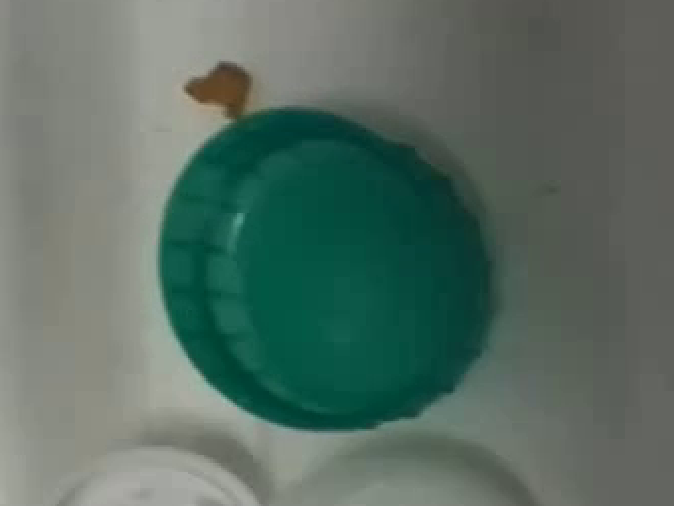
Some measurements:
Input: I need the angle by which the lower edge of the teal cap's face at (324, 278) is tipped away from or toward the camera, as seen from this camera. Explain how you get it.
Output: Normal (right, down, forward): x=-0.51, y=-0.05, z=-0.86
Result: toward the camera by 2°
